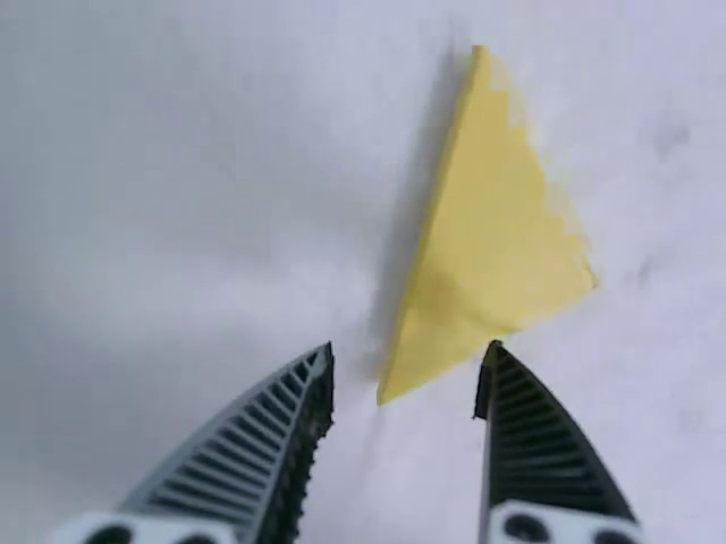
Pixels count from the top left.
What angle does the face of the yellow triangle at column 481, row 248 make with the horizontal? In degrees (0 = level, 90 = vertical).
2°.
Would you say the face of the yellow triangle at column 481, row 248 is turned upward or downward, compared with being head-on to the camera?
Down.
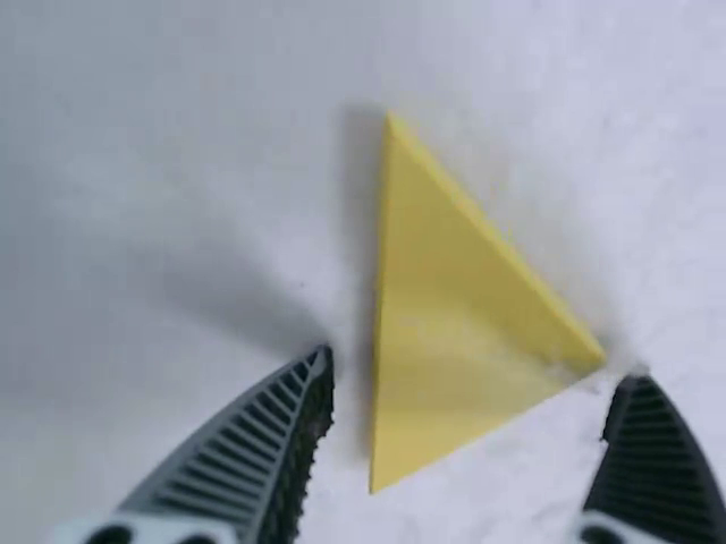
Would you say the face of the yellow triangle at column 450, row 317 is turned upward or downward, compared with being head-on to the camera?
Down.
